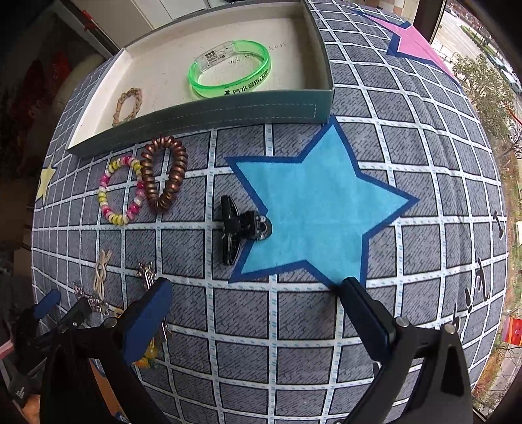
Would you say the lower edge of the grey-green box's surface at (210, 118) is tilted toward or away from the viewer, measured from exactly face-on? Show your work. Normal (right, down, forward): [-0.05, 0.99, -0.16]
Result: Away from the viewer.
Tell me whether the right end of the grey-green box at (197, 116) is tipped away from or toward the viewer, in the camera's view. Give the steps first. Ends: right (334, 108); left (68, 159)
Axis, left to right (right, down, forward): [0.98, 0.02, -0.17]
Result: Toward the viewer.
